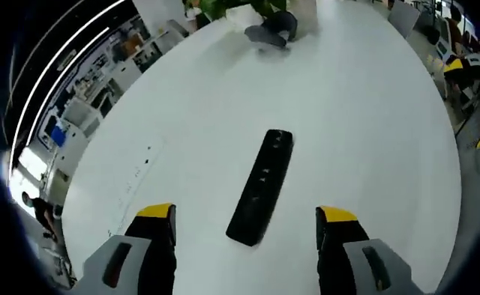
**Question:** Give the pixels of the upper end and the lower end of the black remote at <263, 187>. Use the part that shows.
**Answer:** <283, 130> and <241, 243>

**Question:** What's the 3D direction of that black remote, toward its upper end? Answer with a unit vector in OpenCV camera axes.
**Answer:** x=0.38, y=-0.85, z=0.36

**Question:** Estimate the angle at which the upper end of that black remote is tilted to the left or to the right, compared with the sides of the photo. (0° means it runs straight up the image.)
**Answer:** 20° right.

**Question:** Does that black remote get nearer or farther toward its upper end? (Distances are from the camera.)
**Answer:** Farther.

